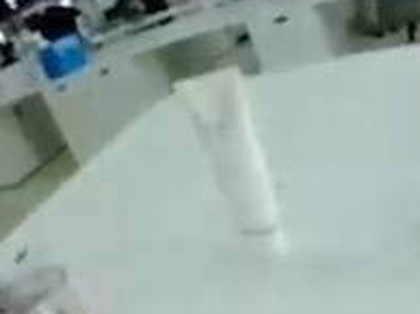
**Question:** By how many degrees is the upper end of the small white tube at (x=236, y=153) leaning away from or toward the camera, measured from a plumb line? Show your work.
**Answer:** Ends: upper (x=204, y=72); lower (x=264, y=235)
Axis, lower to upper (right, down, forward): (-0.34, -0.88, -0.32)
Up: (-0.33, -0.87, -0.36)
Result: 2 degrees away

